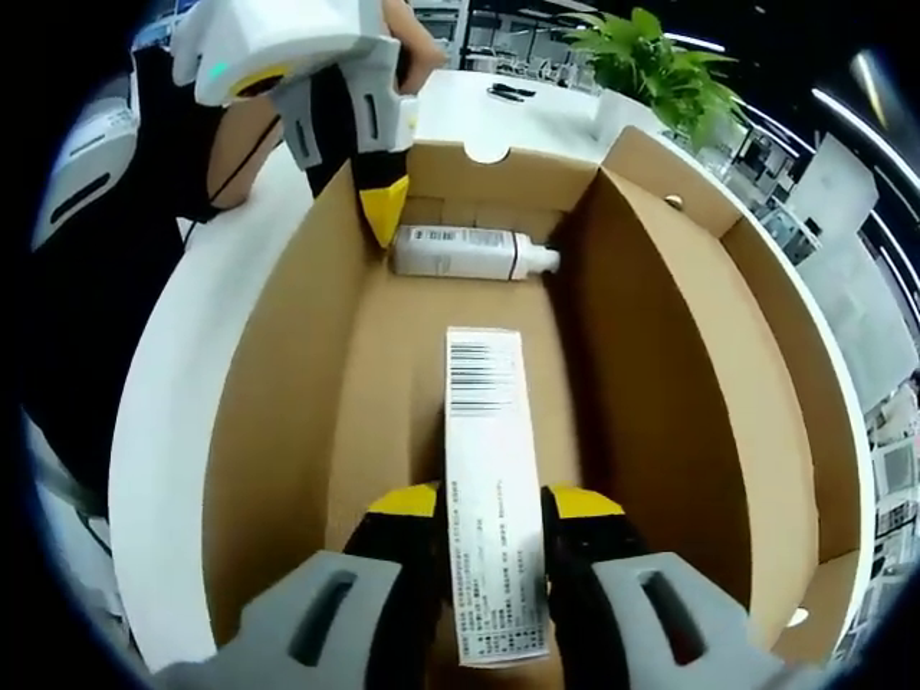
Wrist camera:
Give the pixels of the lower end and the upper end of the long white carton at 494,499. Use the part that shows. 511,667 and 477,324
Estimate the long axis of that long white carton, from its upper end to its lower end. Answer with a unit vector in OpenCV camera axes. x=0.05, y=0.85, z=-0.52
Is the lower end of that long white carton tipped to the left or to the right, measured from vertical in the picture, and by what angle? 6 degrees to the right
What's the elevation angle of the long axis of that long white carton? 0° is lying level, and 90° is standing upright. 1 degree
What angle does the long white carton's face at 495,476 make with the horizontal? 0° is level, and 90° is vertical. 1 degree
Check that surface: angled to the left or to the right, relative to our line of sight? to the right
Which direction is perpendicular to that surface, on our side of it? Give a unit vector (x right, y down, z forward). x=0.07, y=-0.52, z=-0.85
